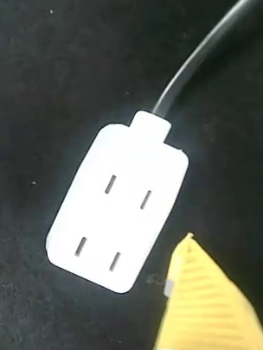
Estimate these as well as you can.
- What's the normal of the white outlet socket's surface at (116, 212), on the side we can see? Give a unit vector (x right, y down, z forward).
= x=0.22, y=0.04, z=-0.98
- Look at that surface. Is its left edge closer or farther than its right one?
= Closer.
